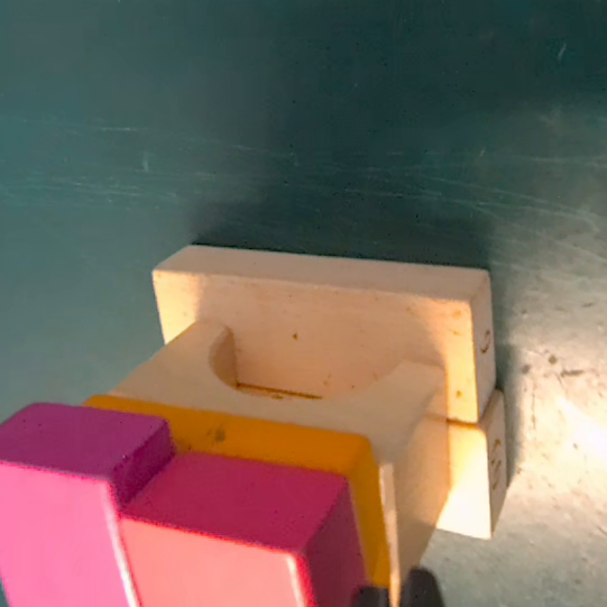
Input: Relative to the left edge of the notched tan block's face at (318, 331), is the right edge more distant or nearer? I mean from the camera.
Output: nearer
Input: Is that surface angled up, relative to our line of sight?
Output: no
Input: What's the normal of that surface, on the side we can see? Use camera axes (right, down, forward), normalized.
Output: (-0.48, 0.38, -0.79)
